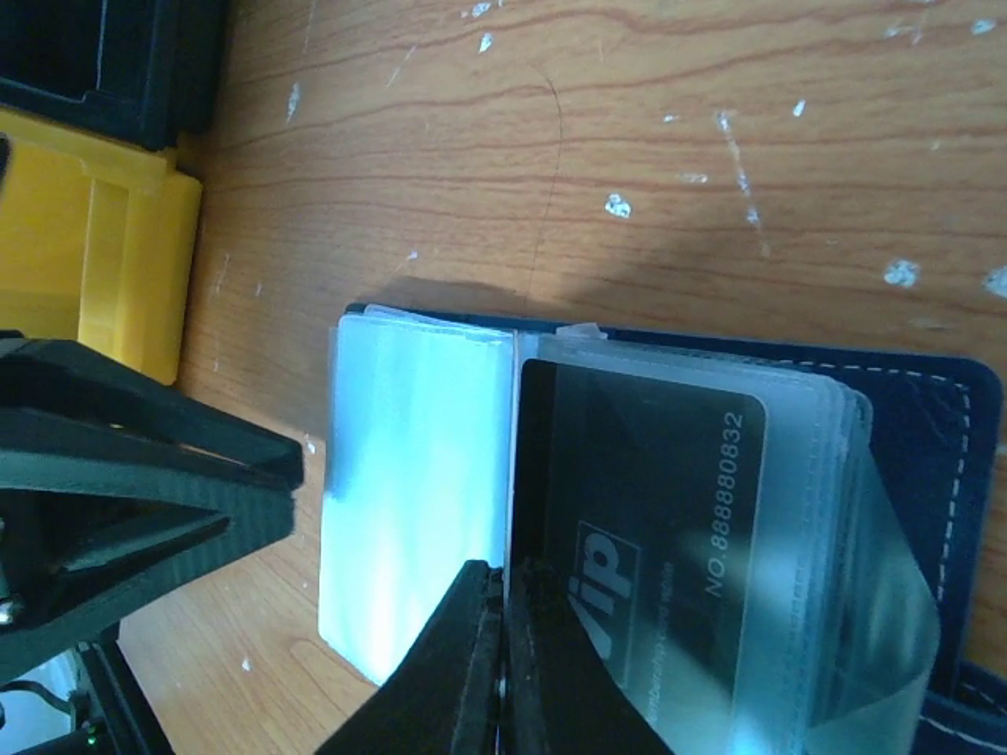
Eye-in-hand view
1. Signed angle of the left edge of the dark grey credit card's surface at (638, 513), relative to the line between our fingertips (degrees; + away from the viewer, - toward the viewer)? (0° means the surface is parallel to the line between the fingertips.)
38
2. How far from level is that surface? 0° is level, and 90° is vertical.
6 degrees
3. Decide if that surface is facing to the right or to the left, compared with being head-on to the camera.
left
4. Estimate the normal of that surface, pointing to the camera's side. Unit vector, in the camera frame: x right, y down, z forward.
(-0.64, -0.03, -0.77)
